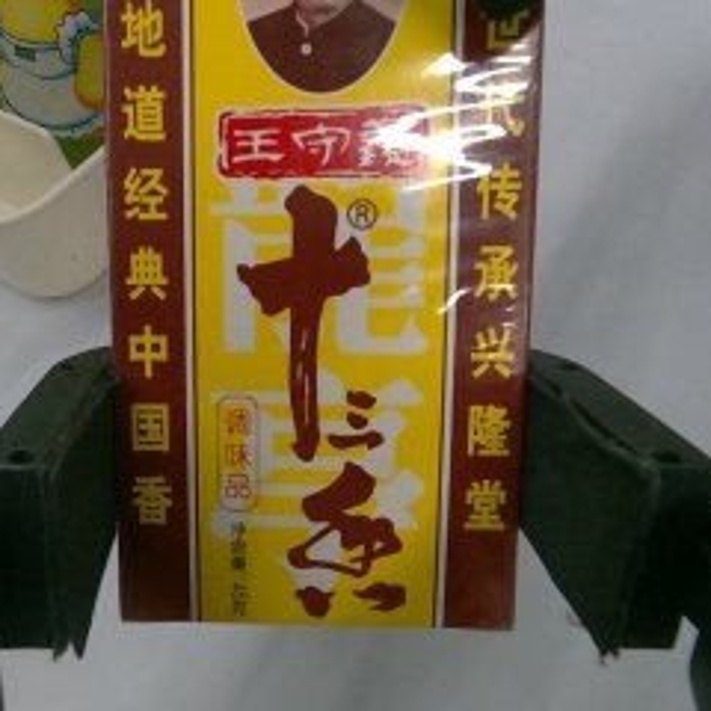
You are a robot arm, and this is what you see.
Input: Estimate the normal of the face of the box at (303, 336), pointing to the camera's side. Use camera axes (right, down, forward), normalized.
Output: [0.09, 0.12, -0.99]
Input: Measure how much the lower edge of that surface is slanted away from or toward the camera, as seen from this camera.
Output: away by 5°
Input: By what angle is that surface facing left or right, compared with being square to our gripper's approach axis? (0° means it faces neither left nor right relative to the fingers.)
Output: left by 5°
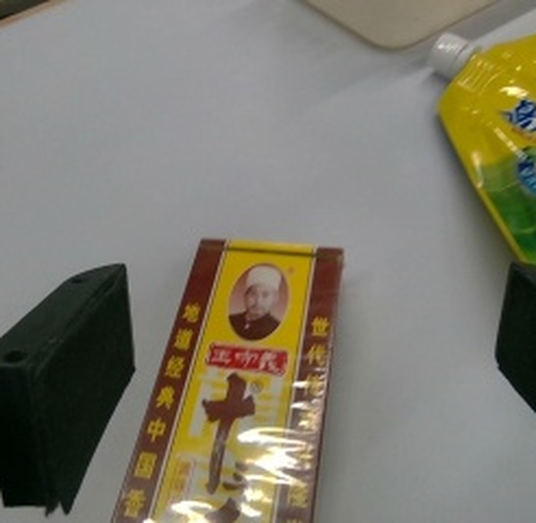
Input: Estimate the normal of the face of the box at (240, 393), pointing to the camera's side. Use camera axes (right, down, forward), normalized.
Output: [-0.09, -0.57, -0.82]
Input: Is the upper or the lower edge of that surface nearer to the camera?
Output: lower
